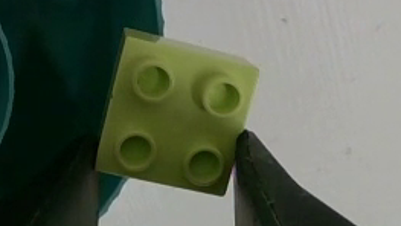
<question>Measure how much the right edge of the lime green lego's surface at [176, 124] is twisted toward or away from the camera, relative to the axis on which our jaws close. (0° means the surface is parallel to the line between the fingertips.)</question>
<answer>8 degrees away.</answer>
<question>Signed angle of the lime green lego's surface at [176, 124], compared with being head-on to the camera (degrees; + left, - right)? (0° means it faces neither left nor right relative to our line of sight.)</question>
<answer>-6</answer>
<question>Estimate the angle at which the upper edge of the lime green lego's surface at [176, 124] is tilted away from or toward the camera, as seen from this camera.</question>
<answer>10 degrees toward.</answer>
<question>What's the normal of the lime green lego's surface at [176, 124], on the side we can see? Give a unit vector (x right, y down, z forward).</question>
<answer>[0.15, 0.16, -0.98]</answer>
